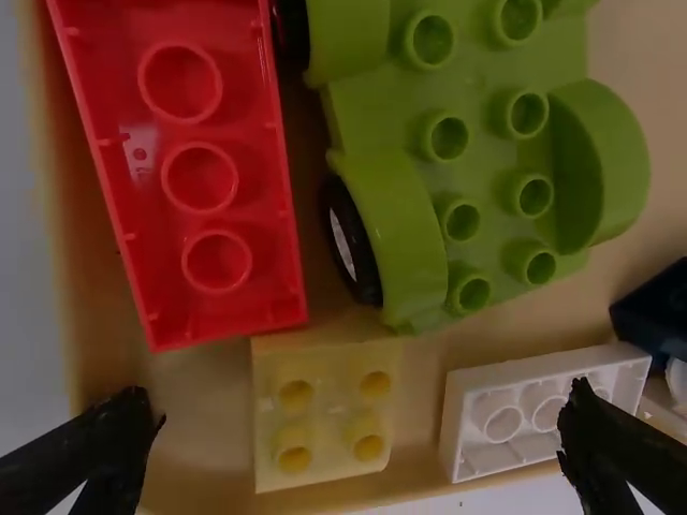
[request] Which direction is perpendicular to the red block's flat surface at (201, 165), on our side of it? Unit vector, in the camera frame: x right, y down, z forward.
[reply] x=0.17, y=0.30, z=-0.94
